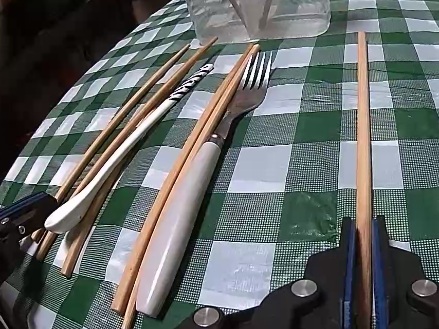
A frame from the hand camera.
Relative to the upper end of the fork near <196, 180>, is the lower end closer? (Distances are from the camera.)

Yes

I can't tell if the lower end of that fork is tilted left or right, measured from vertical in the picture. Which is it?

Left

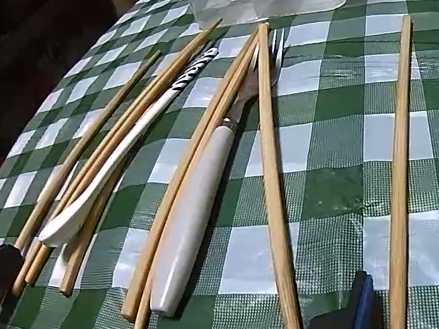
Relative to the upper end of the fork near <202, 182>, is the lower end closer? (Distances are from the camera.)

Yes

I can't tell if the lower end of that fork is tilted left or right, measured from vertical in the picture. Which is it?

Left

